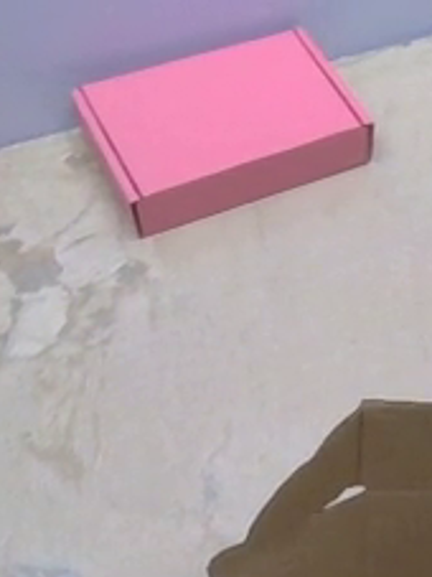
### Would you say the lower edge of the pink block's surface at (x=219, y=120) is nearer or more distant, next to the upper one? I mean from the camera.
Nearer.

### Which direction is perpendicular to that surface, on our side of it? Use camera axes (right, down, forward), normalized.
[-0.08, -0.66, -0.75]

